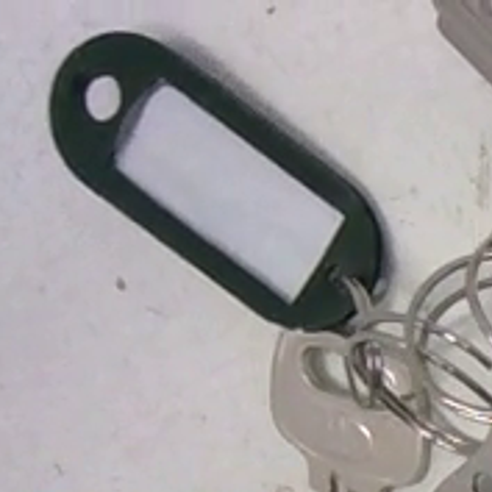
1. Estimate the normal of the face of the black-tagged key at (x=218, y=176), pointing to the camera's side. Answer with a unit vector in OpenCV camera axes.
x=-0.75, y=0.05, z=-0.66
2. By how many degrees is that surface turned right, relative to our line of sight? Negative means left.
-49
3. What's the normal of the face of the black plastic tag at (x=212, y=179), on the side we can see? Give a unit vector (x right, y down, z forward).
x=-0.75, y=0.04, z=-0.67
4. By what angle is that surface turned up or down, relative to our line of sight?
0°
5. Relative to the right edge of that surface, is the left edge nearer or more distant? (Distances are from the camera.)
more distant
